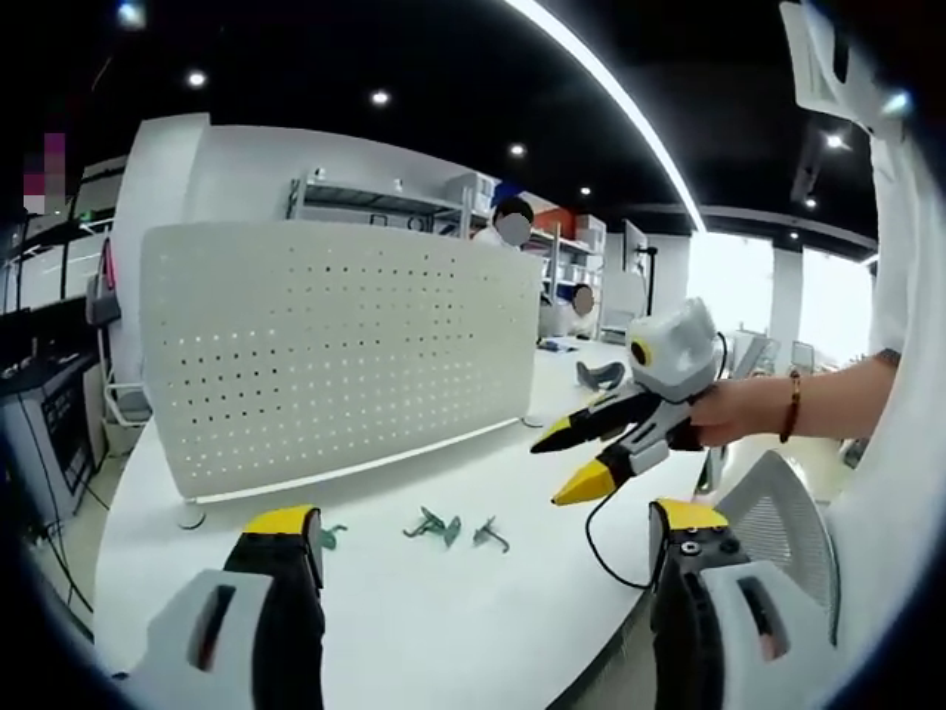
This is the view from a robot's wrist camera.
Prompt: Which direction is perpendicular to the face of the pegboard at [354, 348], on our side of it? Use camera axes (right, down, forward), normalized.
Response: (0.65, 0.20, -0.73)

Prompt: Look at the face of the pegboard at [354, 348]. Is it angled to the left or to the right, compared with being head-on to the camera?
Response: To the right

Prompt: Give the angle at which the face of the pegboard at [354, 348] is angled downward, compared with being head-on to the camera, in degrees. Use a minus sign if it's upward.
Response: 11

